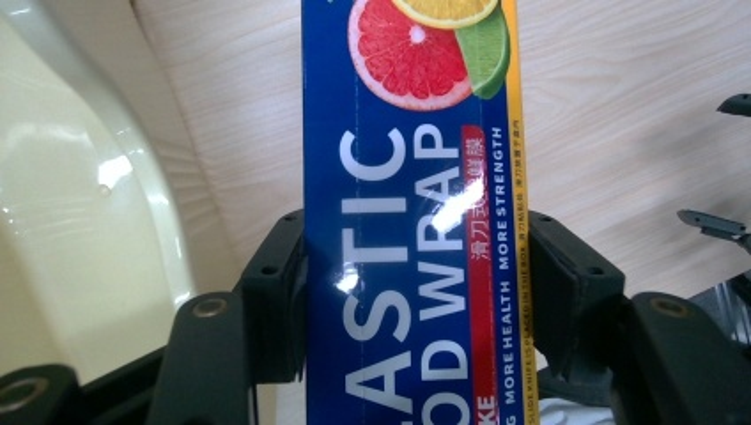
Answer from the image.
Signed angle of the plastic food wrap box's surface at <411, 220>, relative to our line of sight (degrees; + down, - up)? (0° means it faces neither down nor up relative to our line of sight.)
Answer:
-4
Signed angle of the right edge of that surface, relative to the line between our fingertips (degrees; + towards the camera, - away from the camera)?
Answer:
-3
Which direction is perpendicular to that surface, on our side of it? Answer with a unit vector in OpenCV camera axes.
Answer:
[0.05, -0.09, -1.00]
